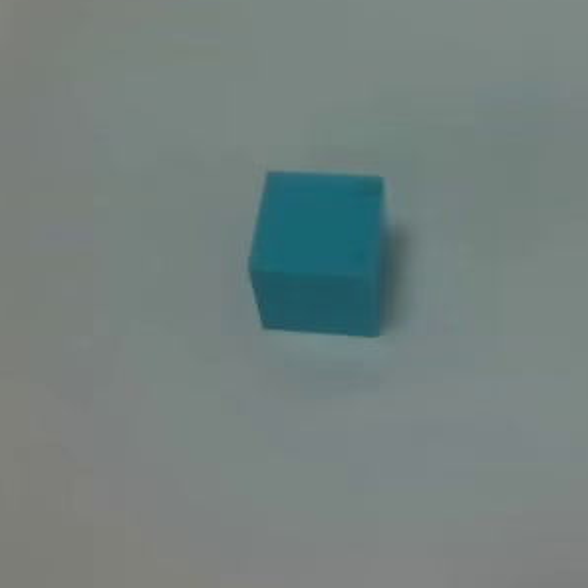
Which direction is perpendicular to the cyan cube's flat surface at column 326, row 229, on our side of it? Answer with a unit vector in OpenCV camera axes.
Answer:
[-0.09, -0.50, -0.86]
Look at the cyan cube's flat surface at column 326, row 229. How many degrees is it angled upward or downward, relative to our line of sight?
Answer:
up by 33°
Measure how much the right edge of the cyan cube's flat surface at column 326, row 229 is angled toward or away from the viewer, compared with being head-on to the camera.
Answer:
toward by 5°
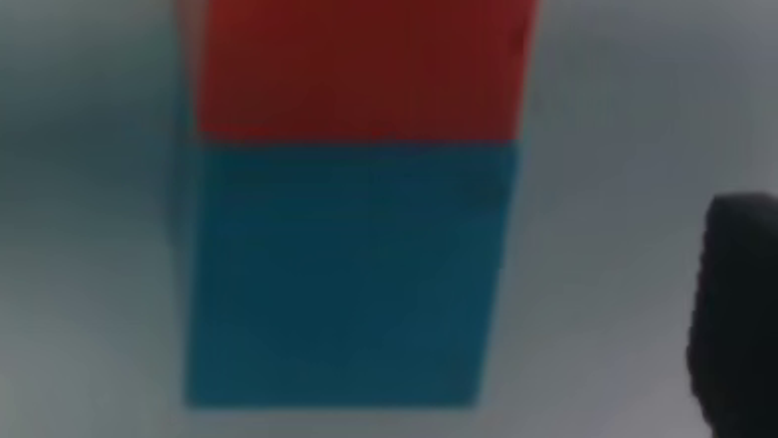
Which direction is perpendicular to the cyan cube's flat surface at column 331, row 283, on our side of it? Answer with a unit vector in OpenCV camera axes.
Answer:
[0.24, 0.47, -0.85]
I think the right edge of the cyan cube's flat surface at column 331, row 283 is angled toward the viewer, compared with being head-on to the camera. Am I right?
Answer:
no
